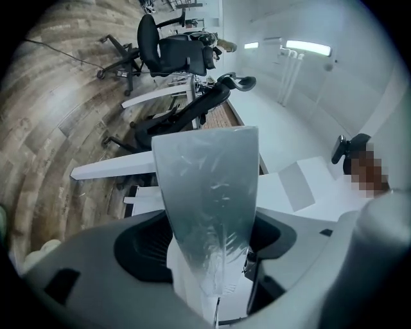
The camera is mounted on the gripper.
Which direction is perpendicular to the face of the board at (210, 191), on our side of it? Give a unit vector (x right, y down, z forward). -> x=0.02, y=0.14, z=-0.99
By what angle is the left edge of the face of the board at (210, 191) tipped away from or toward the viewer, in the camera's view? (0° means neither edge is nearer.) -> 5° toward the viewer
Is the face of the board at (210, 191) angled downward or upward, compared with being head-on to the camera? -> downward
